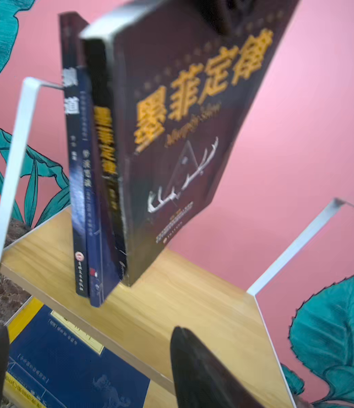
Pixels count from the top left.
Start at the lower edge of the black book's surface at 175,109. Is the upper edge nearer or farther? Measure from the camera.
Nearer
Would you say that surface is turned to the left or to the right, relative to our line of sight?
Right
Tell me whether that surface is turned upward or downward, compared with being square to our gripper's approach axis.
Down
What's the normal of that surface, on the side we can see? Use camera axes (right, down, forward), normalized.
(0.77, 0.54, -0.35)
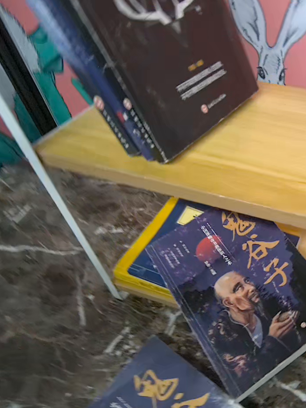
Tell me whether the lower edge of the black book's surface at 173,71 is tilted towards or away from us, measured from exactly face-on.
Towards
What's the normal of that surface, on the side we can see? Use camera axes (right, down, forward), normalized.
(0.52, -0.11, -0.85)
